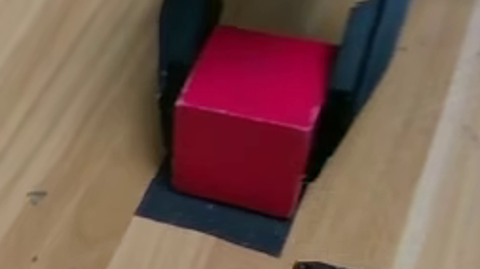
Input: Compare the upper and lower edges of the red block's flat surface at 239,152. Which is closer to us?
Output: the upper edge
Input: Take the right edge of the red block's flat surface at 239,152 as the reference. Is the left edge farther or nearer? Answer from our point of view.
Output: farther
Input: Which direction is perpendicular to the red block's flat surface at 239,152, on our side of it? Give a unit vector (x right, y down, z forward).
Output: x=-0.27, y=0.66, z=-0.70
